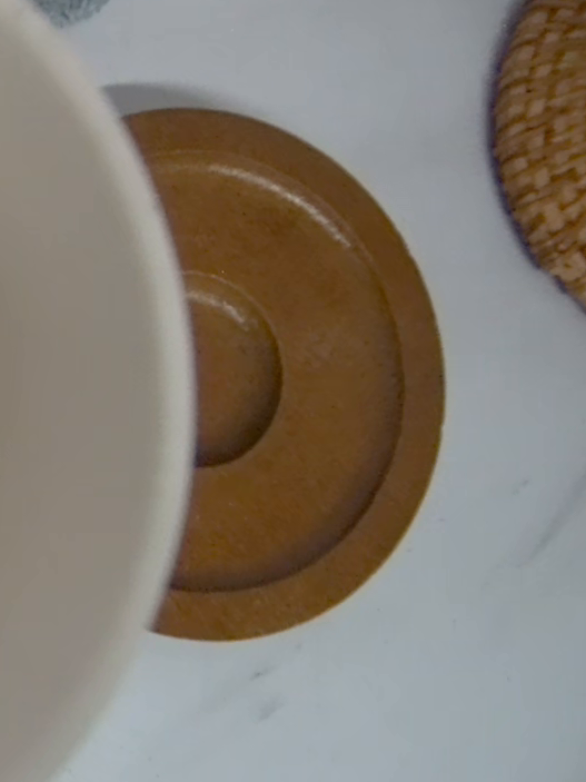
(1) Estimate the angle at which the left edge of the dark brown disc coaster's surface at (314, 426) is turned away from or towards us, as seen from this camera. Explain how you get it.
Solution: Normal (right, down, forward): x=0.63, y=-0.06, z=-0.77
Result: 40 deg towards us
